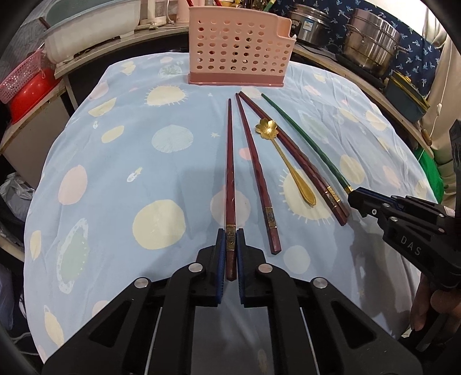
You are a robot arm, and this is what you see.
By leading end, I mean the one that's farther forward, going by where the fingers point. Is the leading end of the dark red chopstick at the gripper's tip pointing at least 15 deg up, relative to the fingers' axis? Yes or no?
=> Yes.
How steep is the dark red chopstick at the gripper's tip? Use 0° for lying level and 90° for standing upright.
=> 4 deg.
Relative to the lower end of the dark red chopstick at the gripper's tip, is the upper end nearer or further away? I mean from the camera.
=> Further away.
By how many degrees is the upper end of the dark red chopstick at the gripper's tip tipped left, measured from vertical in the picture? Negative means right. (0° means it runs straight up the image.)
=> 1
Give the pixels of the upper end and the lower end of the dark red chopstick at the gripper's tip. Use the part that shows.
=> (229, 98) and (231, 281)
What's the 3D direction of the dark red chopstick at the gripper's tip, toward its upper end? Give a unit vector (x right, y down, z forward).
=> x=-0.01, y=-0.81, z=0.58
